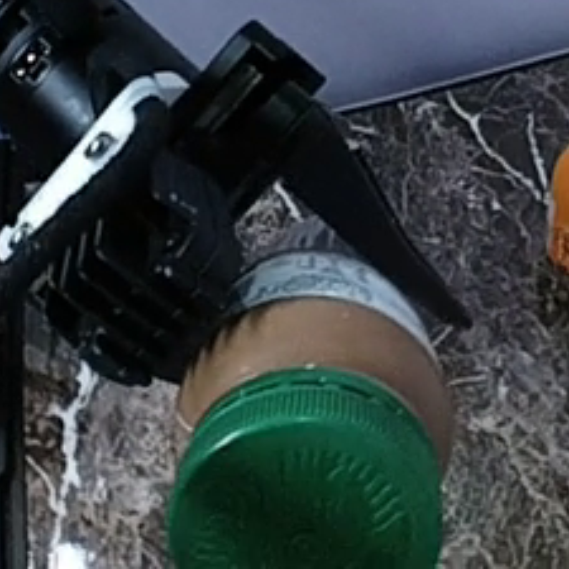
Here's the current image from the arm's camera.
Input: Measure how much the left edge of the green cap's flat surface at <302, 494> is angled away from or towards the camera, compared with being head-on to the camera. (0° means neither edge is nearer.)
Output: Away by 4°
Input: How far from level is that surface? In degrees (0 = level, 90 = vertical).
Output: 50°
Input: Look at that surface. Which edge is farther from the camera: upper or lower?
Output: Lower
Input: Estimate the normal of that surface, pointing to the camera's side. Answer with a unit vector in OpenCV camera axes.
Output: [-0.09, 0.28, -0.96]
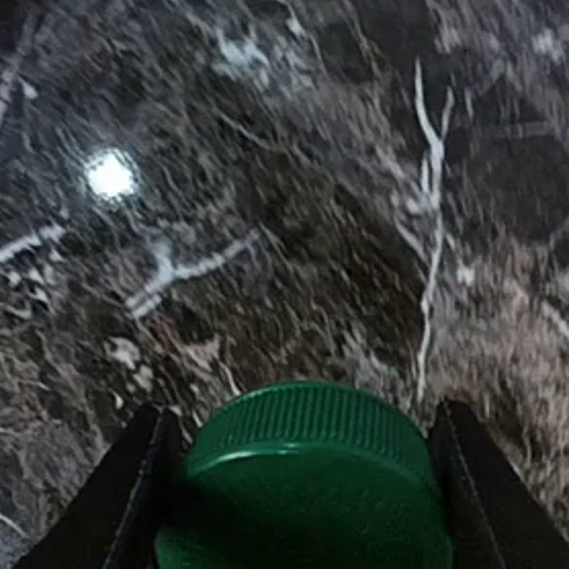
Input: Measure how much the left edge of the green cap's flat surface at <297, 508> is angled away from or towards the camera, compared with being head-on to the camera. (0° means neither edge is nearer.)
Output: Away by 5°
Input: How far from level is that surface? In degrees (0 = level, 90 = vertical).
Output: 36°
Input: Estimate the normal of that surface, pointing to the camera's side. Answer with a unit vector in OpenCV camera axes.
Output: [-0.09, 0.40, -0.91]
